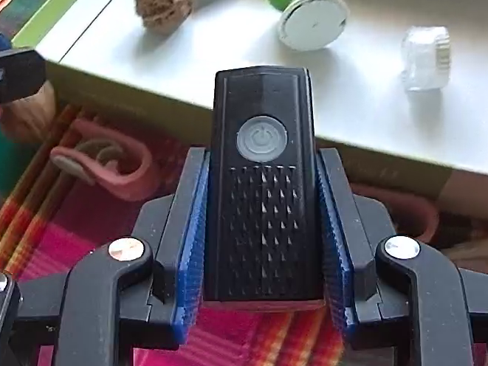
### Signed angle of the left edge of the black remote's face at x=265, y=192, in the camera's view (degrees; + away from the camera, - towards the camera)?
3

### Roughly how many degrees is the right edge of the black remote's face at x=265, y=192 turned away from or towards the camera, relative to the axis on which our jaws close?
Towards by 4 degrees.

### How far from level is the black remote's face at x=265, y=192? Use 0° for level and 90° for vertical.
6 degrees.

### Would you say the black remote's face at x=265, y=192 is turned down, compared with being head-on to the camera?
No.

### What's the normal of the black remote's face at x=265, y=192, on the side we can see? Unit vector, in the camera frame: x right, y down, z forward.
x=-0.09, y=-0.38, z=-0.92

